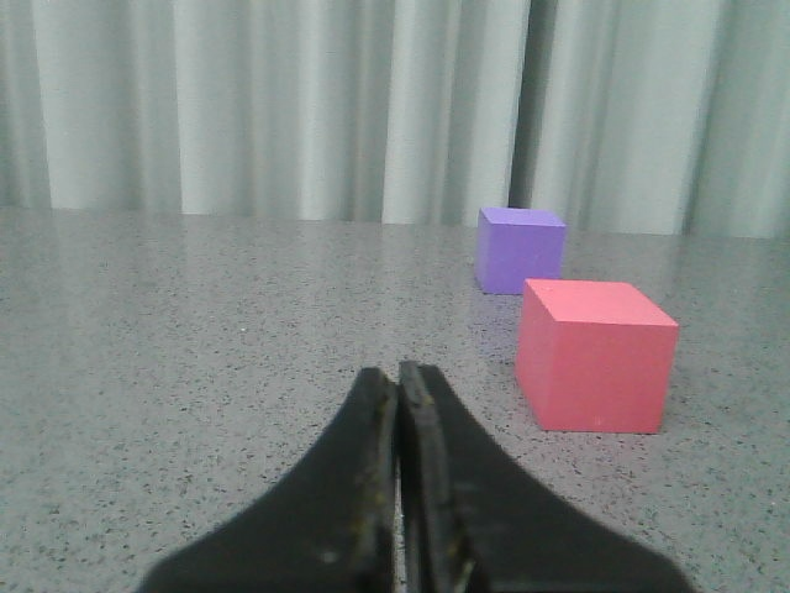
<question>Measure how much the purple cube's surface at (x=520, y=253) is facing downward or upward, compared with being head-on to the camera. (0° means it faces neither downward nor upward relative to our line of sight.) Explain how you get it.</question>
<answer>Normal (right, down, forward): x=0.03, y=0.40, z=-0.92
Result: 20 degrees down</answer>
